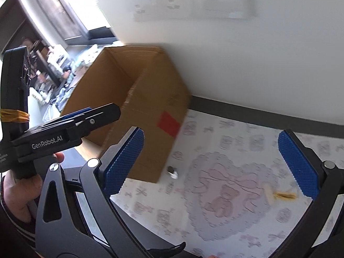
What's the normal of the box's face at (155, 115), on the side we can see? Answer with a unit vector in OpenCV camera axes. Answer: [0.81, 0.24, -0.53]
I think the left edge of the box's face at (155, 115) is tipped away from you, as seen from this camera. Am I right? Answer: No.
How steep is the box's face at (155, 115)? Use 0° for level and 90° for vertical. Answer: 90°.
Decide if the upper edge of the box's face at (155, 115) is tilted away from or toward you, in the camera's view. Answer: Toward.
